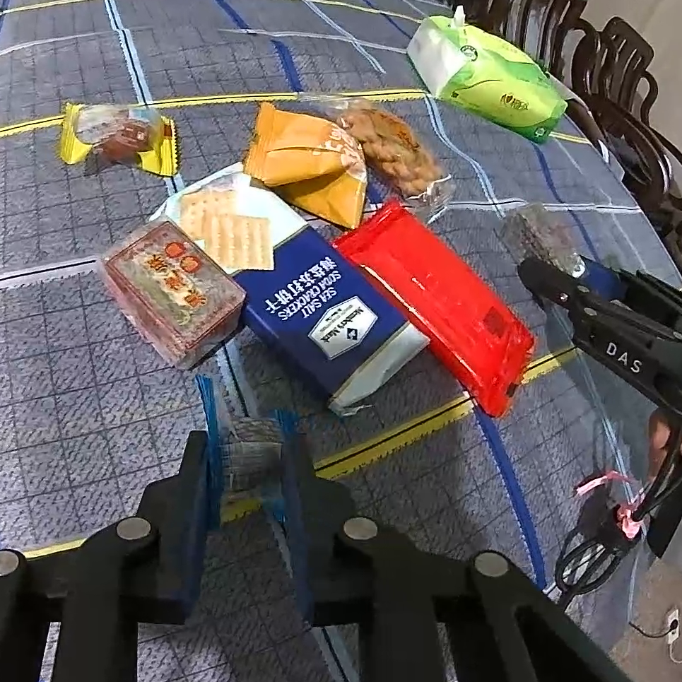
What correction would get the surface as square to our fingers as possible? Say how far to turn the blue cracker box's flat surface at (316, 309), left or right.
Turn it 12° left.
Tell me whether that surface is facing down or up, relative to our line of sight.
Up.
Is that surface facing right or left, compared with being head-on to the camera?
Right.
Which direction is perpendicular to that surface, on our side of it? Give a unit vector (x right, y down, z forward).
x=0.35, y=-0.41, z=-0.84
